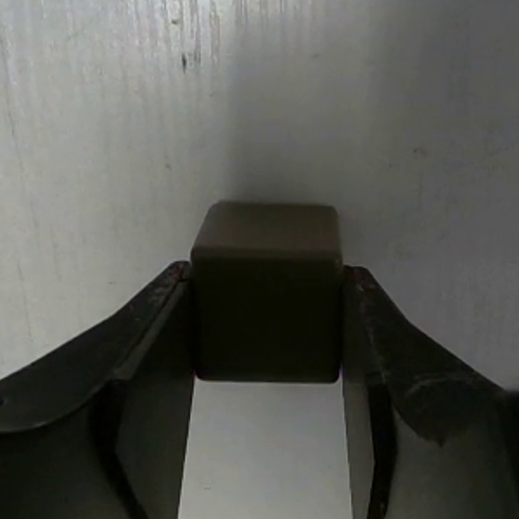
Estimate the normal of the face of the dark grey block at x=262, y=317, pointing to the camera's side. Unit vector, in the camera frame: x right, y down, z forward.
x=-0.09, y=0.38, z=-0.92

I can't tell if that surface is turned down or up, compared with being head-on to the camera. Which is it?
down

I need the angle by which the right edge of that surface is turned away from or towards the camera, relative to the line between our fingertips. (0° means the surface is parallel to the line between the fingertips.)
2 deg towards

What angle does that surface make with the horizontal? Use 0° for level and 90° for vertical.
4 deg

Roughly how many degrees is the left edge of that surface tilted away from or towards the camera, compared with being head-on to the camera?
5 deg away

